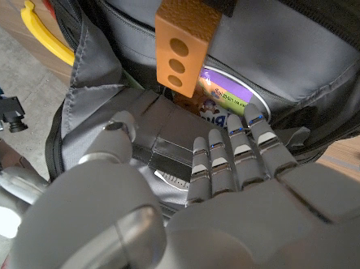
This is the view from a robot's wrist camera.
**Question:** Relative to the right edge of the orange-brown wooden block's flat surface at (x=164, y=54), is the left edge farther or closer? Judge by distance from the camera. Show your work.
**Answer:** Normal (right, down, forward): [-0.38, 0.87, -0.31]
Result: farther

